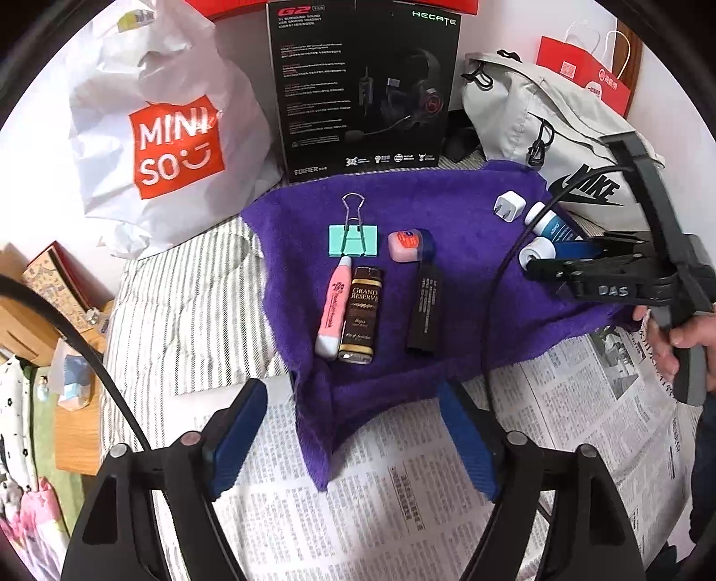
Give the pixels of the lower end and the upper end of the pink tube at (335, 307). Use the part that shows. (324, 358) and (345, 256)
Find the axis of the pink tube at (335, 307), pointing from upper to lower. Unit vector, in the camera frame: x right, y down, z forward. [-0.13, 0.80, -0.59]
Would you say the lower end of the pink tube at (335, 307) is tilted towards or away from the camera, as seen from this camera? towards
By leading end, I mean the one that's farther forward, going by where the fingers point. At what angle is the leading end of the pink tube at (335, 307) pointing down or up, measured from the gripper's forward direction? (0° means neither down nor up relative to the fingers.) 42° up
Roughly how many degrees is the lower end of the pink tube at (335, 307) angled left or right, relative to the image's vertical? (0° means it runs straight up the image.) 12° left
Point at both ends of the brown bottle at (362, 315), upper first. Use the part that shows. (370, 266) and (354, 364)
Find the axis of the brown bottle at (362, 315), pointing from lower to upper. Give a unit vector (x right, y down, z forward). [0.15, -0.80, 0.58]
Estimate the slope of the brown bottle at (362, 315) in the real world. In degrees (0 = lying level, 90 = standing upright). 1°
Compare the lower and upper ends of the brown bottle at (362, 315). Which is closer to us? lower
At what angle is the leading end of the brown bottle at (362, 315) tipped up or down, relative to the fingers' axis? 43° up
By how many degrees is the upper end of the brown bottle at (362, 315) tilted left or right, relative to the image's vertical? 10° right
